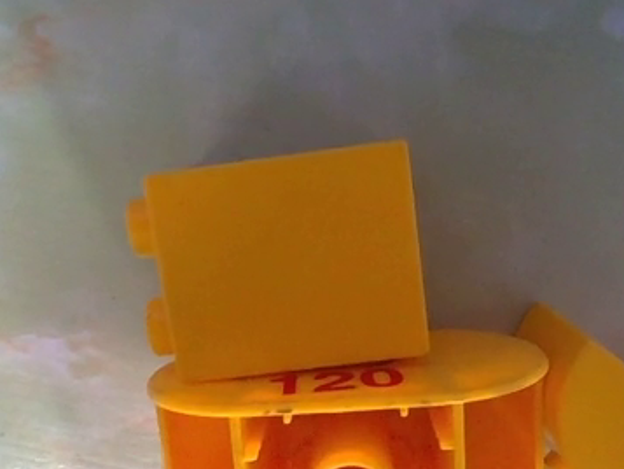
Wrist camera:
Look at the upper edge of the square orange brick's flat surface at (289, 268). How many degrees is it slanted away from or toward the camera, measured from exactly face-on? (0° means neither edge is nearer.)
6 deg toward the camera

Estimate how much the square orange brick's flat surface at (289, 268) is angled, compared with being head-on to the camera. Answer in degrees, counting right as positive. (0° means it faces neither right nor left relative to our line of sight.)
-6

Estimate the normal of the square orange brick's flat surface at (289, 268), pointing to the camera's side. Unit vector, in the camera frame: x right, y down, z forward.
x=-0.06, y=0.06, z=-1.00

